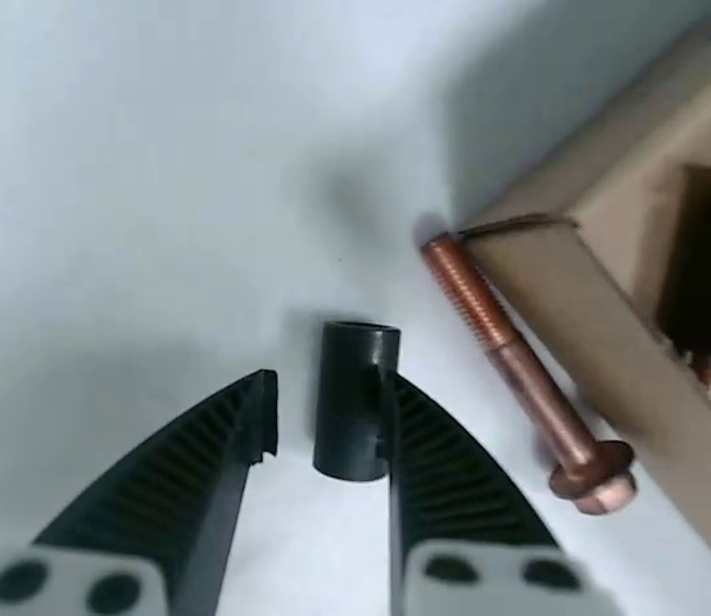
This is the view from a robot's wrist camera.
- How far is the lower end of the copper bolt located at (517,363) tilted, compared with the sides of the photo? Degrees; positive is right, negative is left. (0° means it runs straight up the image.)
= 34
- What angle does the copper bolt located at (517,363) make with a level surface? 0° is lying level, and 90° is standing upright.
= 7°.
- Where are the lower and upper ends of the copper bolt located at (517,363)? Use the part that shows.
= (615,508) and (432,237)
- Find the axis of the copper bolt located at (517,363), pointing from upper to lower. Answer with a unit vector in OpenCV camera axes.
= (0.55, 0.84, -0.01)
